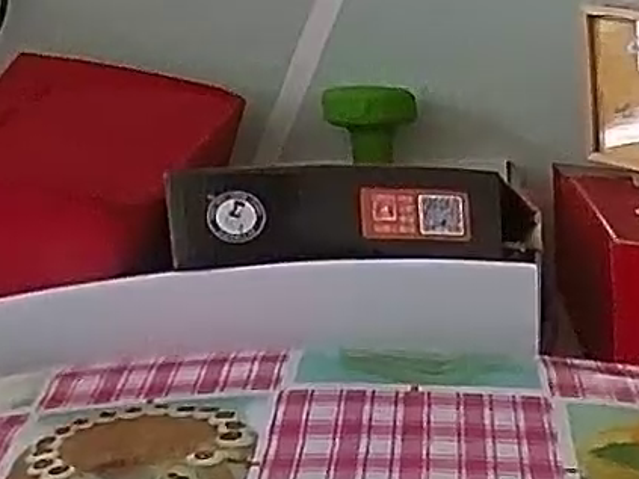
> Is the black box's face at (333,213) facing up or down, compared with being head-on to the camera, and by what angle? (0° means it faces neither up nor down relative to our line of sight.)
4 deg up
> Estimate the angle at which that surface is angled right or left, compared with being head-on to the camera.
0 deg
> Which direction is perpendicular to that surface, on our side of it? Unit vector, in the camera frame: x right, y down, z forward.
x=-0.01, y=-0.05, z=-1.00
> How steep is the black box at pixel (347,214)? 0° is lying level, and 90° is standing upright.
5 deg
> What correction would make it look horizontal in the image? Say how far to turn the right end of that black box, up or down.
0 deg
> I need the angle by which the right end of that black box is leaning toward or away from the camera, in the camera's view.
1 deg away from the camera
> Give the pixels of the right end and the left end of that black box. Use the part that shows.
(529,223) and (165,222)
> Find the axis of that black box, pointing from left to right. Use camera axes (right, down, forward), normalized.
x=1.00, y=-0.04, z=-0.01
